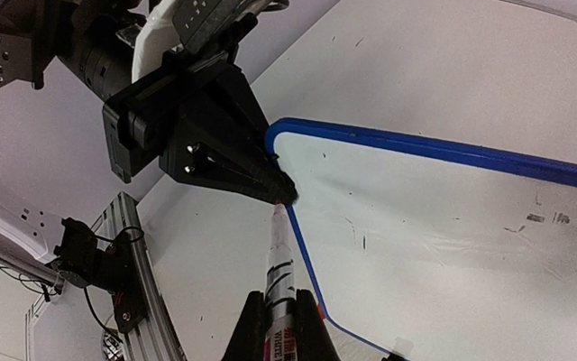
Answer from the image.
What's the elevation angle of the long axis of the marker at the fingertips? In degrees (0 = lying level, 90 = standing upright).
20 degrees
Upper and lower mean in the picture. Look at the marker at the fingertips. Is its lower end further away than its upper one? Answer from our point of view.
No
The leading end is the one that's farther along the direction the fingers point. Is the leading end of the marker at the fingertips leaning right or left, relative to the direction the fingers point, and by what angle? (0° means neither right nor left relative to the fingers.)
1 degree left
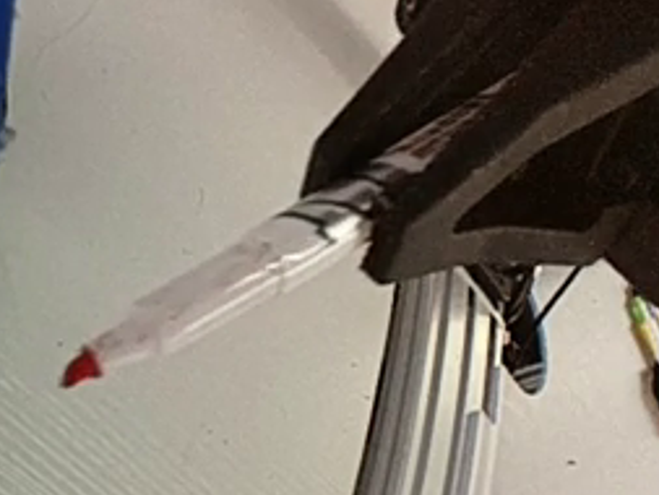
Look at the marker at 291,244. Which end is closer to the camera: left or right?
Left
